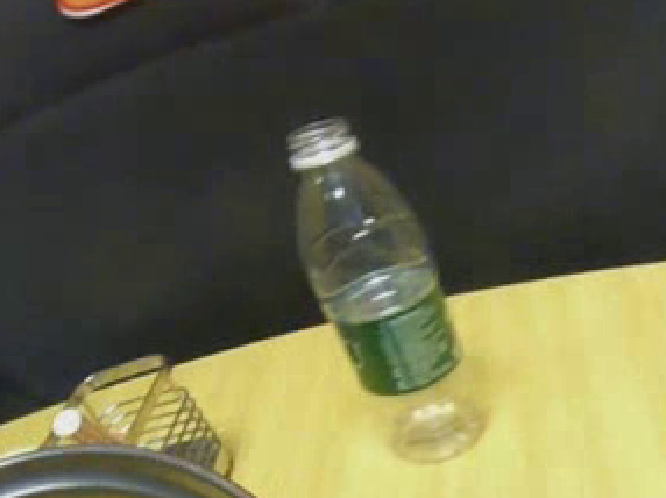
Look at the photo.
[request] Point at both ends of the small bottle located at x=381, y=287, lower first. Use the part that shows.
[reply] x=448, y=457 and x=316, y=121
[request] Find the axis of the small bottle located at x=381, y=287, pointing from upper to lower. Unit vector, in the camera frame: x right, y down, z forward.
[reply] [0.34, 0.91, 0.25]
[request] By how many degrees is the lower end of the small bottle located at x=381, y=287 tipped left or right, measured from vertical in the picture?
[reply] 21° right
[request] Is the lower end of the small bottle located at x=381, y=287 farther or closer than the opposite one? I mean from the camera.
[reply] farther
